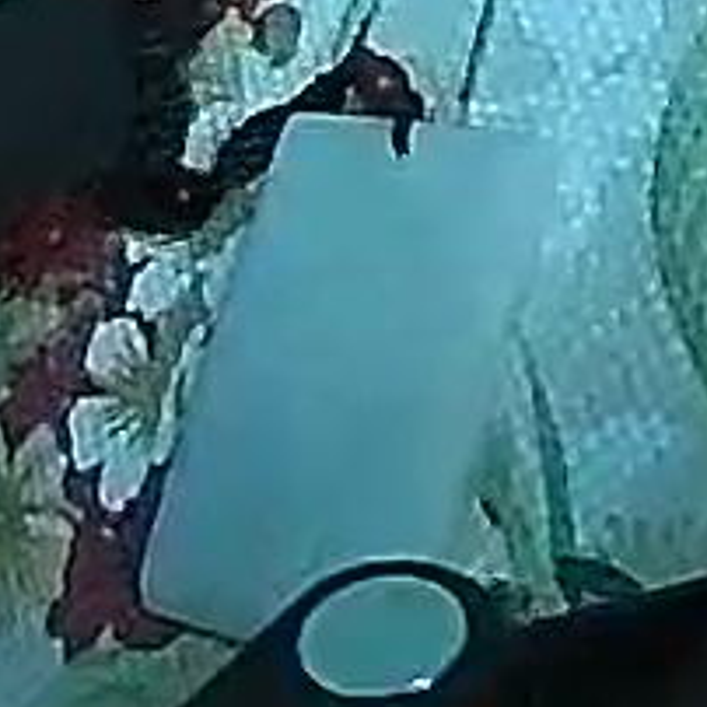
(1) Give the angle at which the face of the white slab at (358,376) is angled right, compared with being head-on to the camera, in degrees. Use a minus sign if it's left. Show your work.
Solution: Normal (right, down, forward): x=-0.59, y=-0.35, z=-0.73
Result: -39
